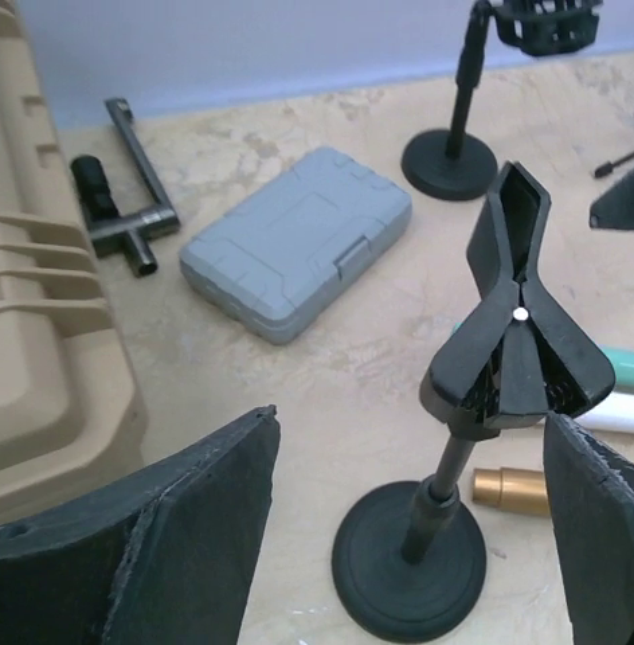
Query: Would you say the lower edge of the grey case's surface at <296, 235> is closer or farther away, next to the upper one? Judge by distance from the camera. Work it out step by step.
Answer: Normal (right, down, forward): (-0.01, -0.56, -0.83)
Result: closer
